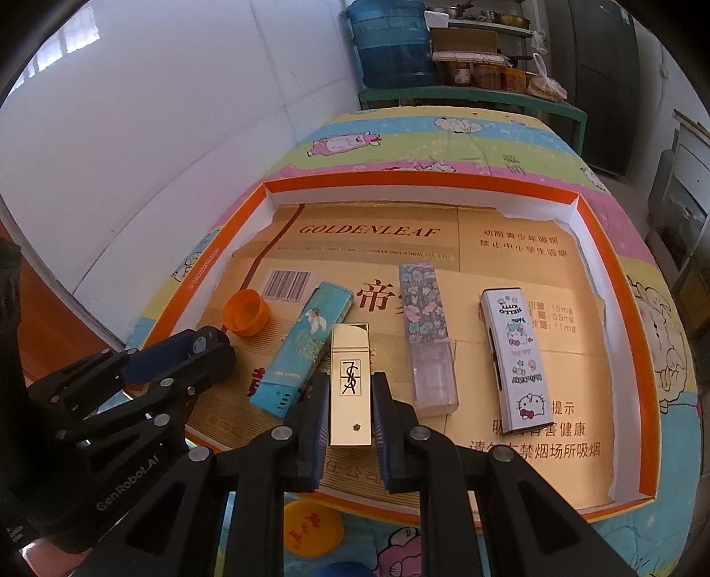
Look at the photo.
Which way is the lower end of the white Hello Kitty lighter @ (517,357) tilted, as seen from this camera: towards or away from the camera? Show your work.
Ends: lower (529,430); upper (498,285)
Axis, upper to lower (right, down, forward): [-0.04, 0.79, -0.61]
Result: towards the camera
